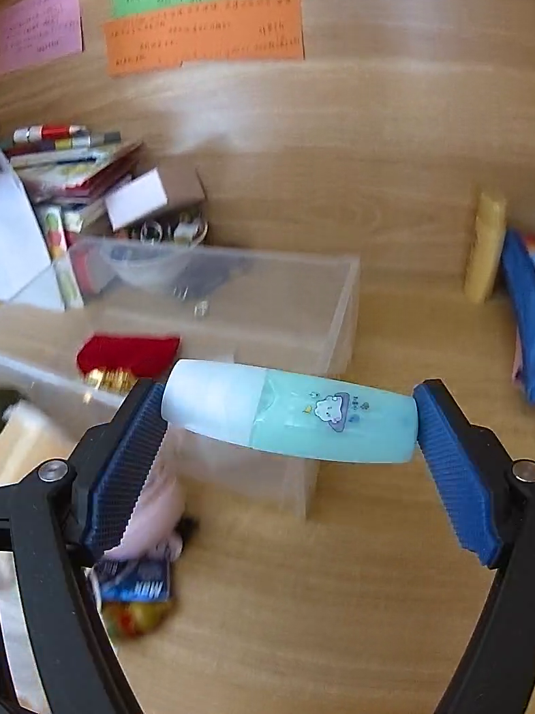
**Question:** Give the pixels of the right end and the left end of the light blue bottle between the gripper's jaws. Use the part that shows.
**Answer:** (416,434) and (165,388)

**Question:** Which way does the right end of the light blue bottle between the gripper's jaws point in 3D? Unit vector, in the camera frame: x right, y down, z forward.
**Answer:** (0.98, 0.18, -0.09)

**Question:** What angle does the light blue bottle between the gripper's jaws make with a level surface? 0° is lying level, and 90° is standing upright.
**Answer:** 9°.

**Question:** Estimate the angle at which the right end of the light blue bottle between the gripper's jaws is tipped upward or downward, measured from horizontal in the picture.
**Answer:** 10° downward.

